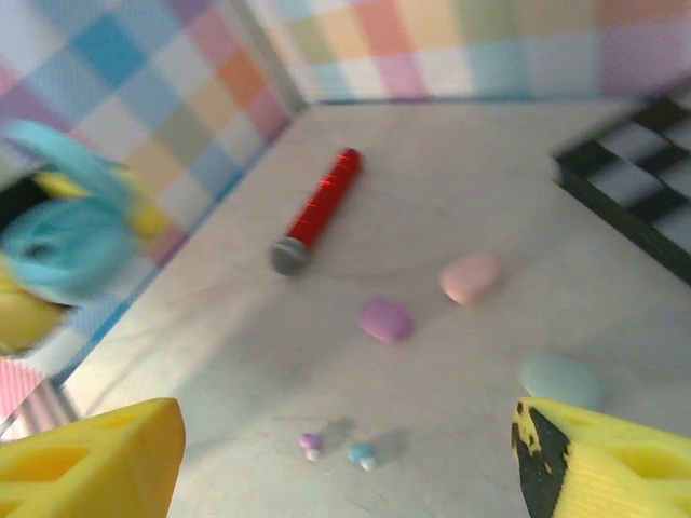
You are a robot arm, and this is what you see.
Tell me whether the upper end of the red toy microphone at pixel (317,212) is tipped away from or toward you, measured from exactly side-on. Away
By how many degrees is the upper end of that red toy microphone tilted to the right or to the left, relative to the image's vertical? 33° right
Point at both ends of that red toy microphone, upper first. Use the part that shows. (357,151) and (279,273)
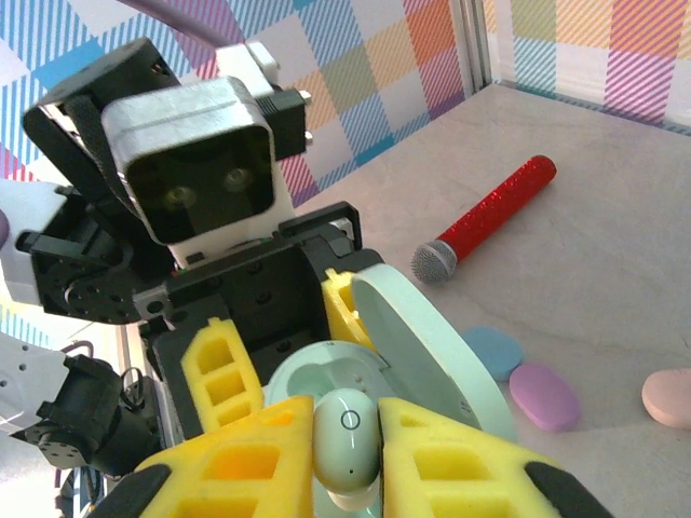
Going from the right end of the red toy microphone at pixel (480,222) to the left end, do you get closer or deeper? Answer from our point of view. Closer
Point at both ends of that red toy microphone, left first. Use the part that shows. (416,277) and (551,160)
